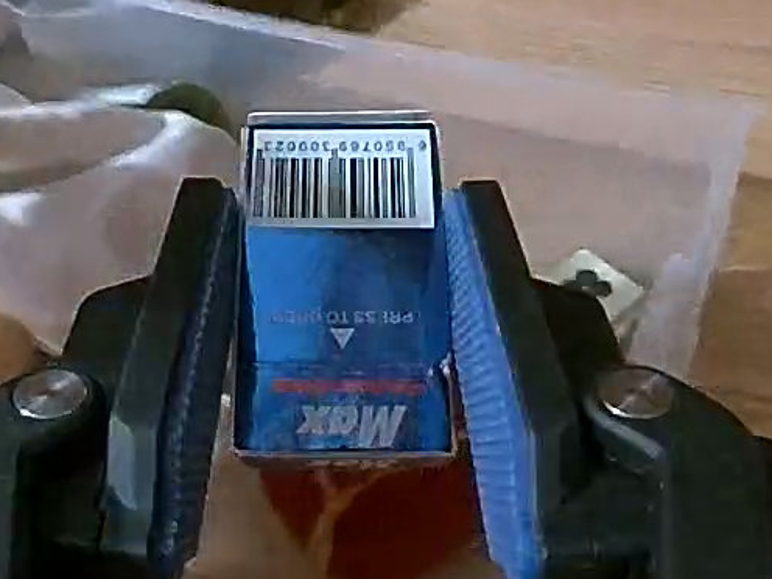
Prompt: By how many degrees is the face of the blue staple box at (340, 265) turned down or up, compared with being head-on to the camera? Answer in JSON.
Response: {"direction": "up", "degrees": 18}

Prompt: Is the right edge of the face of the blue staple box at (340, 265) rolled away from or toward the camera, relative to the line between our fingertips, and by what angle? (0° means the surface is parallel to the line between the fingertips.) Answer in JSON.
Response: {"direction": "none", "degrees": 0}

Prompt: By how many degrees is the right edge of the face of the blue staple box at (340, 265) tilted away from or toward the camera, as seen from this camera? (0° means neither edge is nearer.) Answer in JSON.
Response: {"direction": "away", "degrees": 1}

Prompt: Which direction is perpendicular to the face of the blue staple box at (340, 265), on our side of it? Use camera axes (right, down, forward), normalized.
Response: (0.06, -0.29, -0.95)

